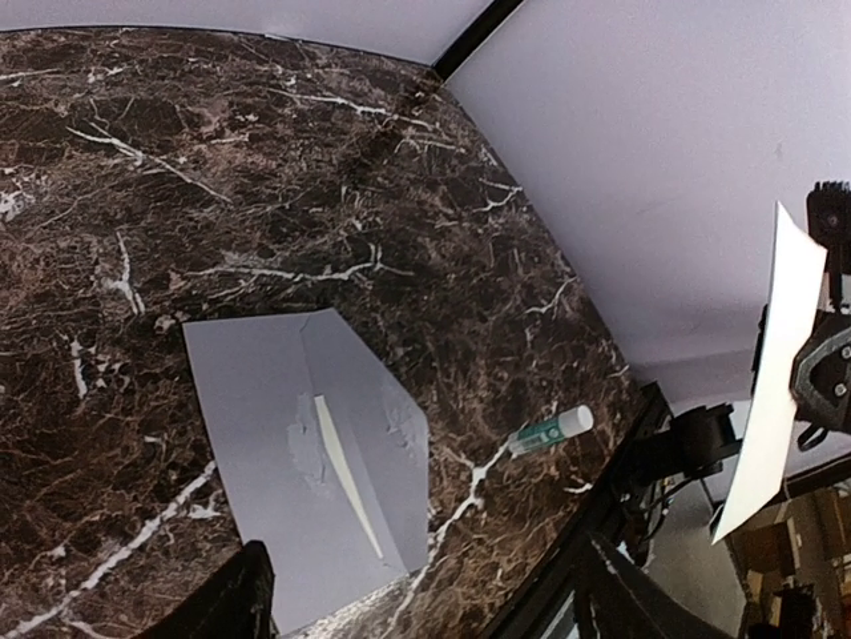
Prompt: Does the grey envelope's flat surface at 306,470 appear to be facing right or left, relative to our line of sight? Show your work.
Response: Normal (right, down, forward): x=0.61, y=-0.43, z=-0.67
Result: right

